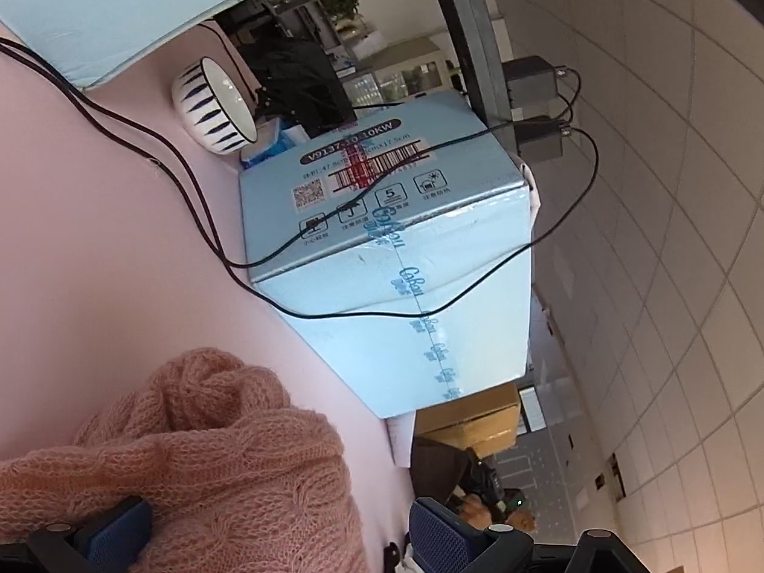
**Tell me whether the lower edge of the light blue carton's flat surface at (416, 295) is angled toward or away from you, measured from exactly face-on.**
away

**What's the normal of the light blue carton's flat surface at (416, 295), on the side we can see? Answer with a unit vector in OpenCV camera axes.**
x=0.21, y=0.78, z=-0.59

